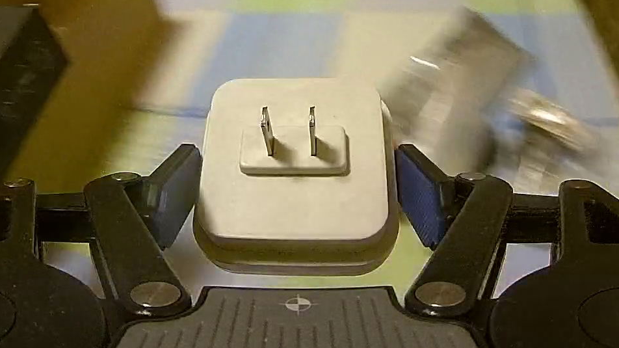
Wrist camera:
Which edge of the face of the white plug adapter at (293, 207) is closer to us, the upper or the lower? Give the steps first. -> Normal (right, down, forward): x=-0.01, y=-0.43, z=-0.90
Result: lower
